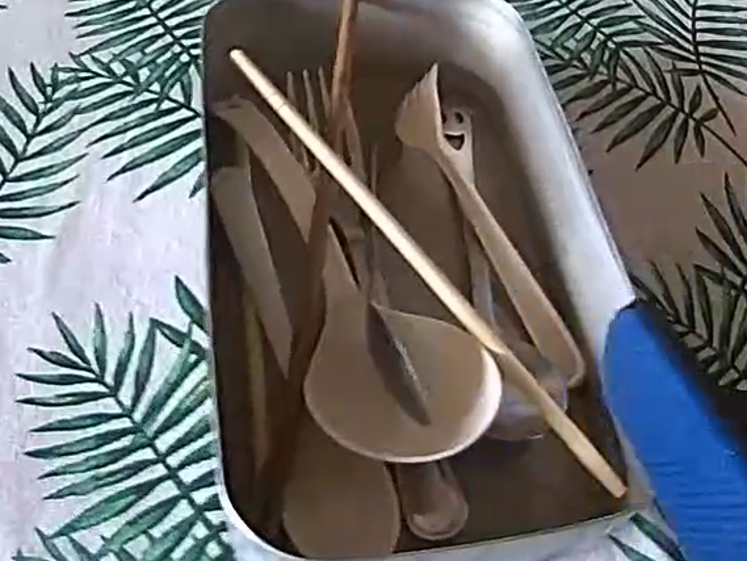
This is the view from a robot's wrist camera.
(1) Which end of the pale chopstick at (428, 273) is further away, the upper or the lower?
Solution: the upper end
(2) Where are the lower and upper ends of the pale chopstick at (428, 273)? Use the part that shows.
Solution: (625, 493) and (232, 49)
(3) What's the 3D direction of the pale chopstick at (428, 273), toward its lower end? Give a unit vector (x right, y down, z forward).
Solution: [0.64, 0.75, -0.20]
